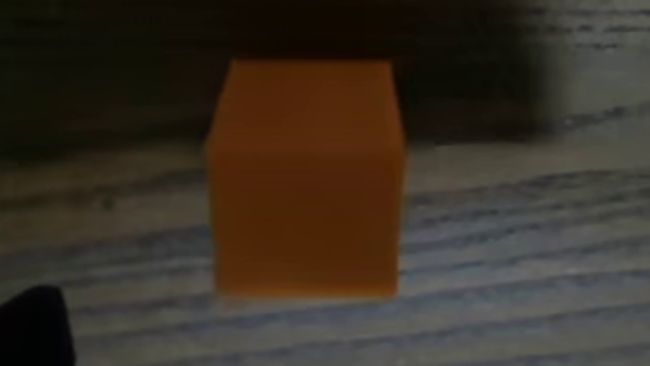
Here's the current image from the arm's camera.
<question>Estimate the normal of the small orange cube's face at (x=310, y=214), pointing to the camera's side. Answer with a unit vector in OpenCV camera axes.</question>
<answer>(-0.03, 0.49, -0.87)</answer>
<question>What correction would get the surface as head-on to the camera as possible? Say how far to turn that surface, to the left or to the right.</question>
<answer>turn it 3° right</answer>
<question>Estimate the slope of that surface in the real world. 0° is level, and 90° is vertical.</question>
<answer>4°</answer>
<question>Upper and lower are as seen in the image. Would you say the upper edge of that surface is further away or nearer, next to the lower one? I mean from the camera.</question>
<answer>nearer</answer>
